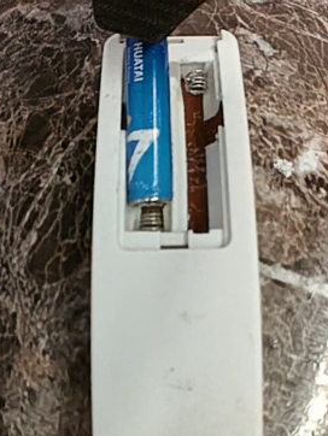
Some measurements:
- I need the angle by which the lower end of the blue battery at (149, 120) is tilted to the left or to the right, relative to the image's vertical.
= right by 1°
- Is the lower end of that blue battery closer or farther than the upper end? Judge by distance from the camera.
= closer
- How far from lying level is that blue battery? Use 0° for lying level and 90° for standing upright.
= 9°
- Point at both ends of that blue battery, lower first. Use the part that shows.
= (150, 203) and (148, 38)
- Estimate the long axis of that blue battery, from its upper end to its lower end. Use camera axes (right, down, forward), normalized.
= [0.02, 0.98, -0.18]
